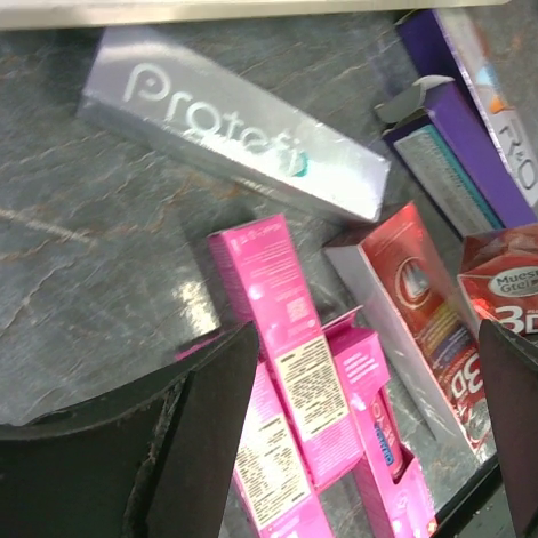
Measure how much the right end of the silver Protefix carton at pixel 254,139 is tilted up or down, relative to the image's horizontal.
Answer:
down by 25°
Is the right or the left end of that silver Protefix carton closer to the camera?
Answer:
the left end
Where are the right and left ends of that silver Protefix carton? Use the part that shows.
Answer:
385,201 and 92,64
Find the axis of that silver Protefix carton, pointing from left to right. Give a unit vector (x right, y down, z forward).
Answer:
(0.88, 0.26, 0.40)
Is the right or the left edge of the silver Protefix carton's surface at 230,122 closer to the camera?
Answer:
the left edge
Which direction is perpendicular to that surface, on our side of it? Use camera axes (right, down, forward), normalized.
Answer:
(0.43, -0.01, -0.90)
